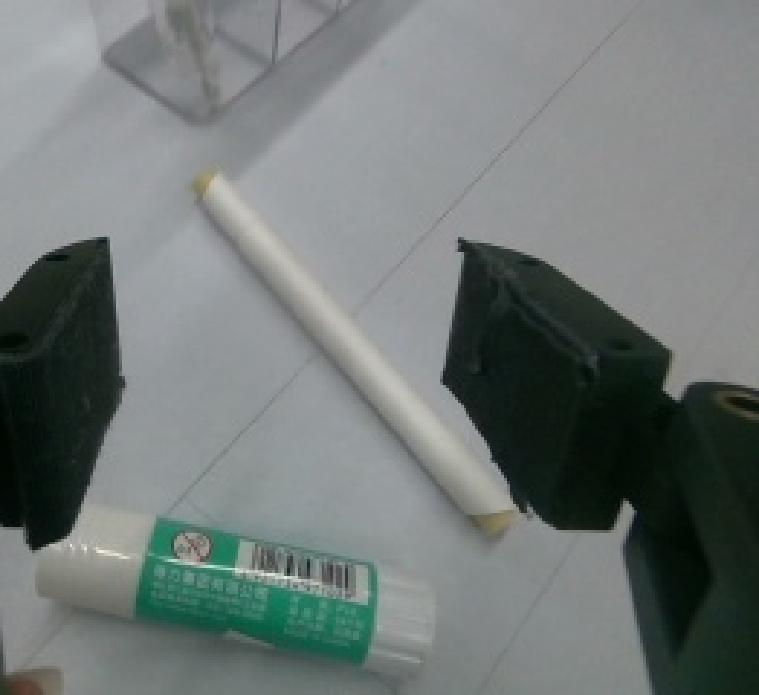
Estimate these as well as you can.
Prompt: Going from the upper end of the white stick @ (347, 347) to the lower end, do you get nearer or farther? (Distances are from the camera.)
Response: Nearer

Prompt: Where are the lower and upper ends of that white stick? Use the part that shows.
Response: (508, 530) and (196, 176)

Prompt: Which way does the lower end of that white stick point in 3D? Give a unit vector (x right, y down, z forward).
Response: x=0.65, y=0.73, z=-0.20

